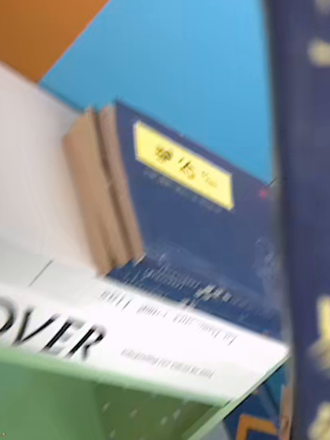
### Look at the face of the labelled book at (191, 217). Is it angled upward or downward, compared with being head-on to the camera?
upward

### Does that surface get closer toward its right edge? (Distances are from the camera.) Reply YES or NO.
NO

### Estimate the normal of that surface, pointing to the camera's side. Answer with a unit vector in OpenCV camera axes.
(0.65, -0.51, -0.56)

